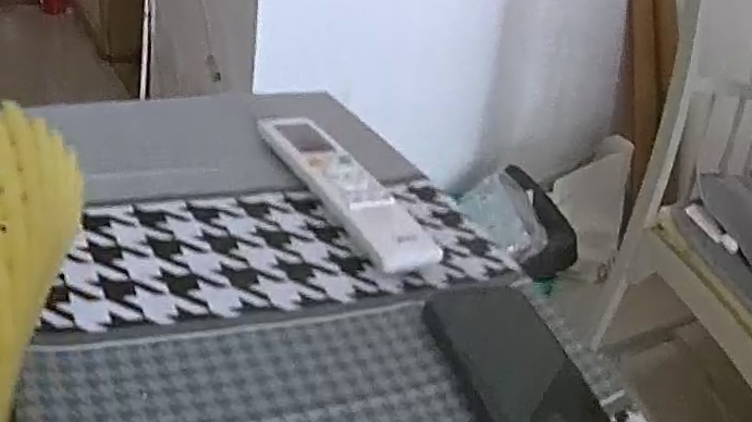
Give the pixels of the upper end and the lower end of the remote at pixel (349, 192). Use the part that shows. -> (268, 110) and (425, 277)
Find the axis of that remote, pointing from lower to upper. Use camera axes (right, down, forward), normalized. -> [-0.52, -0.51, 0.68]
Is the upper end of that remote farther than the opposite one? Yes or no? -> Yes.
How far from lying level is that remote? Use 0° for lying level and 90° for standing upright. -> 0 degrees.
